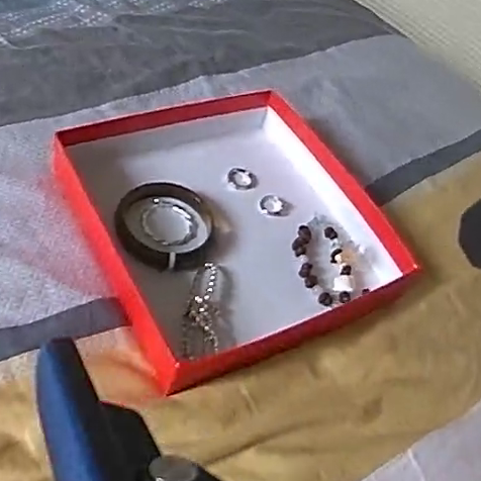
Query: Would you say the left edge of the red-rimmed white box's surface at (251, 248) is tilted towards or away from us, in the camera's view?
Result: Towards.
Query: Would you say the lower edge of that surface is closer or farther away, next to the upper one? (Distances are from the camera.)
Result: Closer.
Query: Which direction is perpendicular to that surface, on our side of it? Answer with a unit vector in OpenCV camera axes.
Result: [0.27, -0.66, -0.70]
